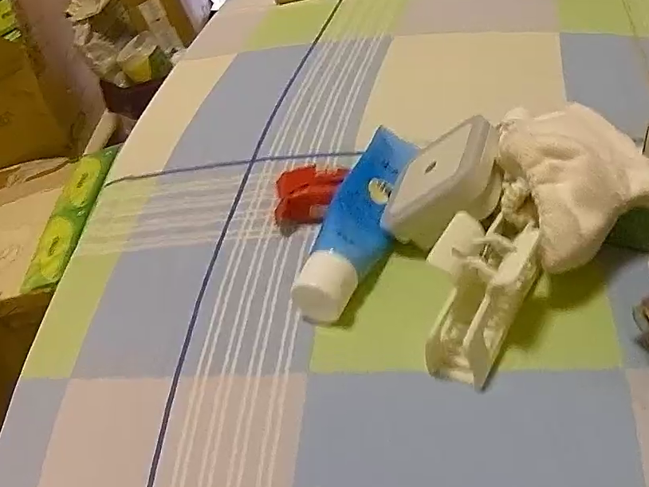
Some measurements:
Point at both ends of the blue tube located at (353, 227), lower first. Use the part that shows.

(314, 321) and (397, 134)

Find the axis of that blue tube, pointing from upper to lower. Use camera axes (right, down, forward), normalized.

(-0.30, 0.63, -0.71)

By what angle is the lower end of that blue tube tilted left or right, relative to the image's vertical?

24° left.

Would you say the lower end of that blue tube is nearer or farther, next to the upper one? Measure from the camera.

Nearer.

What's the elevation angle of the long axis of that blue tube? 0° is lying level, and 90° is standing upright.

6°.

